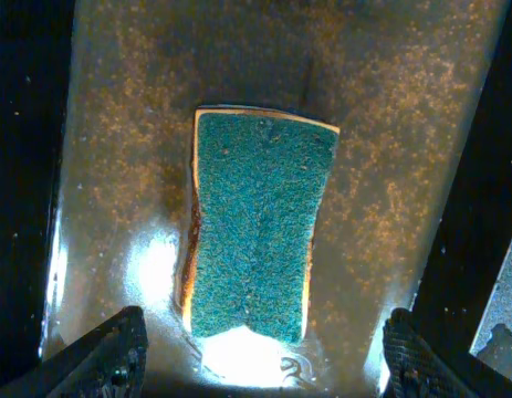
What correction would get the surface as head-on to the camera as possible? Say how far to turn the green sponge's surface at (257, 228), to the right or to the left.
Turn it 3 degrees left
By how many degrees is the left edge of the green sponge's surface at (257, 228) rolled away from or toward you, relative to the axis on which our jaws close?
4 degrees toward
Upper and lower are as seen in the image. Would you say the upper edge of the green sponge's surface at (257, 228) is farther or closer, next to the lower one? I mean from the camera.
Closer
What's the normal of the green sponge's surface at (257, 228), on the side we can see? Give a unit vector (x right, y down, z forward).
[0.04, 0.22, -0.97]
